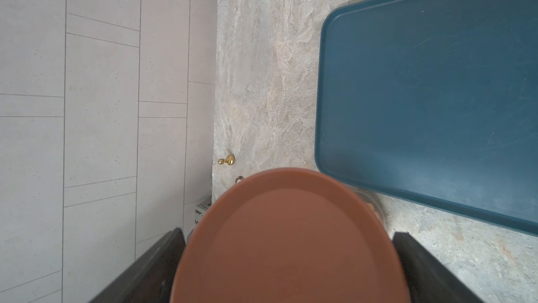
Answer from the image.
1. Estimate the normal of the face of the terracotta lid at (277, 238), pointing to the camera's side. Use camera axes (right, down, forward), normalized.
x=-0.15, y=-0.26, z=-0.95
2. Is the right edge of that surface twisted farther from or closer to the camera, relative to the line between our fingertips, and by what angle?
4 deg closer.
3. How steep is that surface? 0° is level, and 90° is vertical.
42 deg.
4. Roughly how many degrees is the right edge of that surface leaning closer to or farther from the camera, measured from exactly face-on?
6 deg closer.
